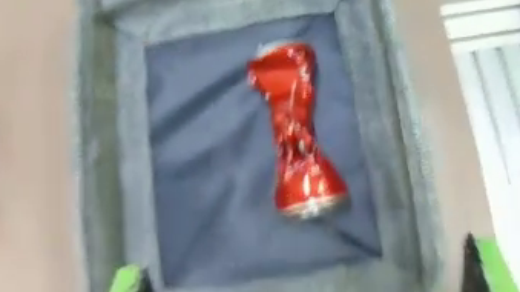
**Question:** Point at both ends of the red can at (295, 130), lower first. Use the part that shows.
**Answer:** (312, 215) and (277, 44)

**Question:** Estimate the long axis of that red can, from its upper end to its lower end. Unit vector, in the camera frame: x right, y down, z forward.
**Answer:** x=0.17, y=0.93, z=-0.32

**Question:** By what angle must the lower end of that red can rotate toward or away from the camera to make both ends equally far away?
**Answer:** Turn it away from the camera by 20 degrees.

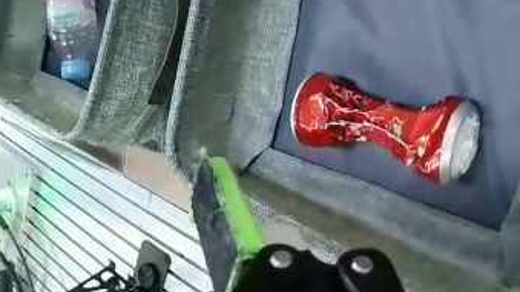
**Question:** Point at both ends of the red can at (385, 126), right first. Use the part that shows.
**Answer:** (477, 148) and (292, 103)

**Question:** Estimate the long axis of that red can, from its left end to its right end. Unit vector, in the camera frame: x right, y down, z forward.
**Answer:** x=0.79, y=0.26, z=-0.56

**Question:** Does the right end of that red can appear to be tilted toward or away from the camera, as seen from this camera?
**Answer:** Toward.

